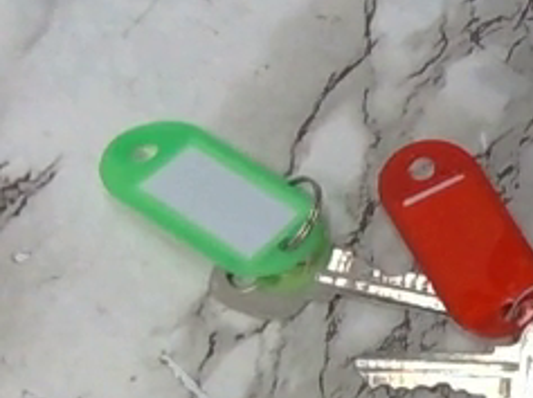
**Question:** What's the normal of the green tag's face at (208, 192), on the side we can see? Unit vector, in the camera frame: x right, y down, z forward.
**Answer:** x=-0.22, y=-0.58, z=-0.79

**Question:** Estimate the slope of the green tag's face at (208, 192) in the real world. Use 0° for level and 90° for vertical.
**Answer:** 14°

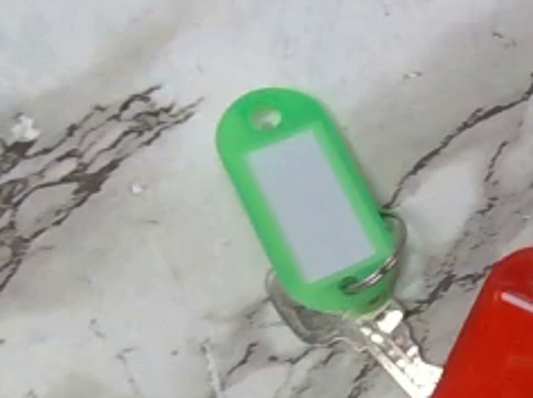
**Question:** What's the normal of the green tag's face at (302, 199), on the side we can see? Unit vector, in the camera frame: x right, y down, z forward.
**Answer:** x=-0.25, y=-0.45, z=-0.86

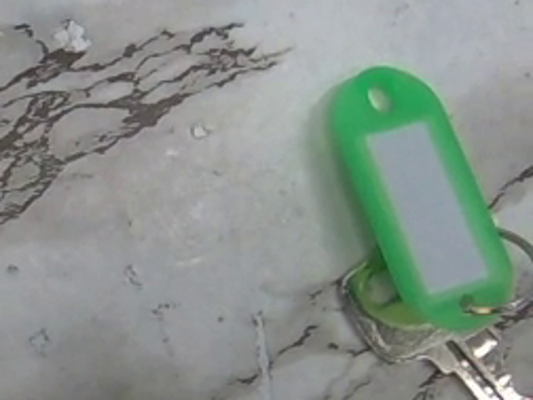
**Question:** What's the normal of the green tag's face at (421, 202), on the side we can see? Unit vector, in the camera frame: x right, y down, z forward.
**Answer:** x=0.49, y=-0.29, z=-0.82

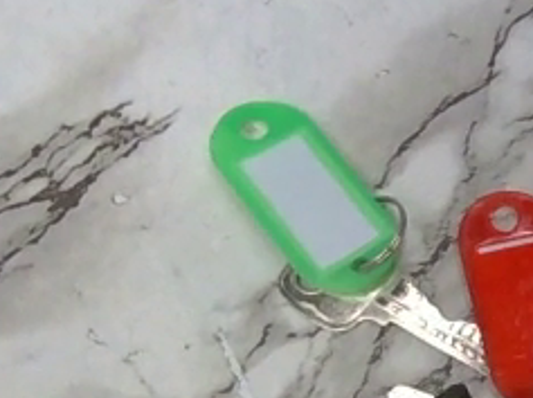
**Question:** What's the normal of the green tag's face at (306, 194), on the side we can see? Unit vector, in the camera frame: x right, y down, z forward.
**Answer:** x=-0.11, y=-0.47, z=-0.87

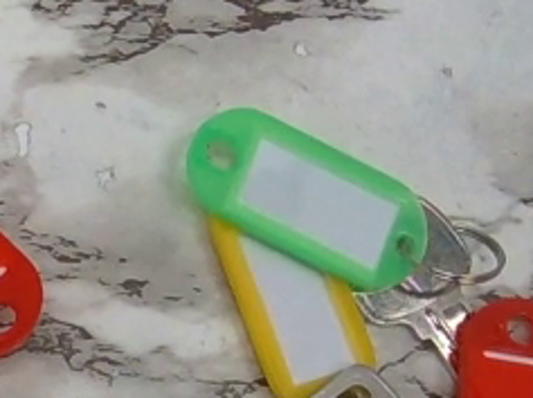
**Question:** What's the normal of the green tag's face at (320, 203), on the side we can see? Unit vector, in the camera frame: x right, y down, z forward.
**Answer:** x=0.43, y=-0.27, z=-0.86

